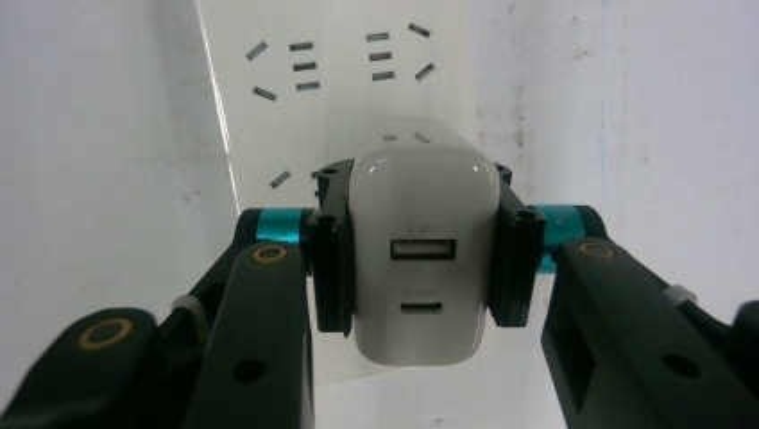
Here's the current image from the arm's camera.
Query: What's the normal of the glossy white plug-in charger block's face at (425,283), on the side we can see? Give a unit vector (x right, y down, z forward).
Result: (0.01, 0.35, -0.94)
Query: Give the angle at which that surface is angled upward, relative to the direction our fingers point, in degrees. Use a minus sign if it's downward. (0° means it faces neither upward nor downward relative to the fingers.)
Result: -3
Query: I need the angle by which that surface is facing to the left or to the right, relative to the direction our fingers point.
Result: 0°.
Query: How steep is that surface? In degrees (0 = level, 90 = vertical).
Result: 14°.
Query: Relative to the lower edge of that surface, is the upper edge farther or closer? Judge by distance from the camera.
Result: Closer.
